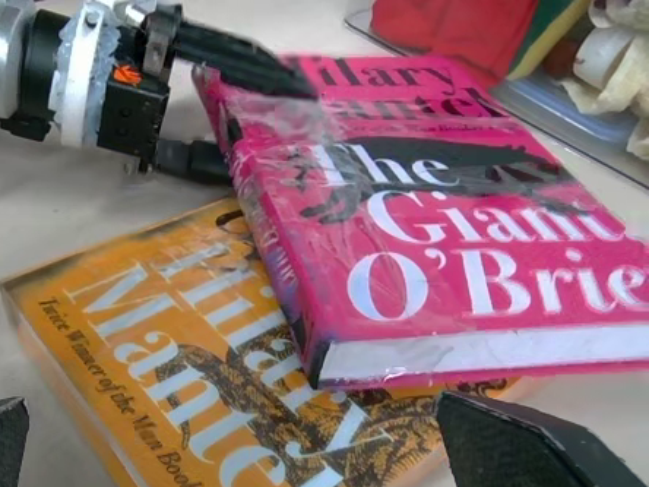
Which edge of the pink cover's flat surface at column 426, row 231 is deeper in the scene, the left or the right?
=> the right edge
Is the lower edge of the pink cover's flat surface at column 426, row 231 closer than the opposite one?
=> yes
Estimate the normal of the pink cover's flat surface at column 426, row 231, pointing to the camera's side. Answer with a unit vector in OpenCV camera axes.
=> [0.23, -0.76, -0.61]
